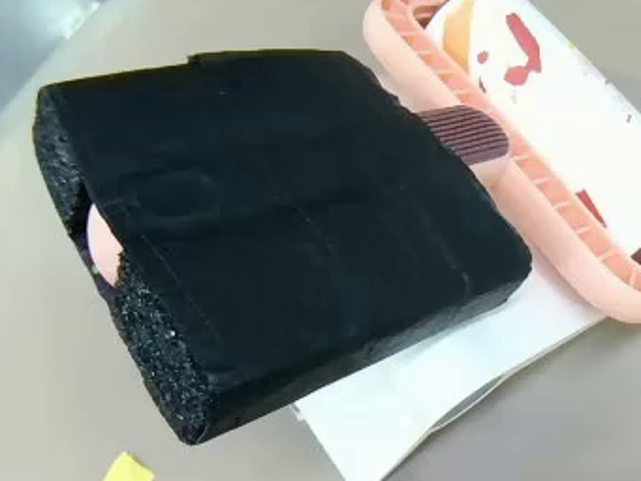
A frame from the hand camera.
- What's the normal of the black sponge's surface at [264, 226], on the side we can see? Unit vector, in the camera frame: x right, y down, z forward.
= x=0.34, y=-0.58, z=-0.74
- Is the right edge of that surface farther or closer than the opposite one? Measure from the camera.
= Farther.
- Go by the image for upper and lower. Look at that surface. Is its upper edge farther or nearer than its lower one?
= Farther.
